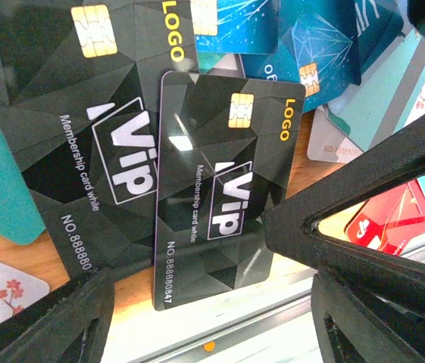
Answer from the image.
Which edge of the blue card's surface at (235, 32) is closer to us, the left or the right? The left edge.
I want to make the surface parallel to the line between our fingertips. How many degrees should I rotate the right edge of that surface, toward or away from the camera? Turn it 29° toward the camera.
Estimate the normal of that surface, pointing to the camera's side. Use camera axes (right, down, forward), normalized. x=0.48, y=0.27, z=-0.83
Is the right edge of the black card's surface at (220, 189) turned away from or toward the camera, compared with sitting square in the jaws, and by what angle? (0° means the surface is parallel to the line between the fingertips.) 29° away from the camera.
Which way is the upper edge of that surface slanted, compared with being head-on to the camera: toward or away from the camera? Toward the camera.
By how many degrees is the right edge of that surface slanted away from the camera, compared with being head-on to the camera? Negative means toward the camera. 32
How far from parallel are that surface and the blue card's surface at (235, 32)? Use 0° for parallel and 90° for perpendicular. 4°.
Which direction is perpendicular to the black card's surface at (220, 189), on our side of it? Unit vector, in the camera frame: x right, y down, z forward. x=0.47, y=0.33, z=-0.82
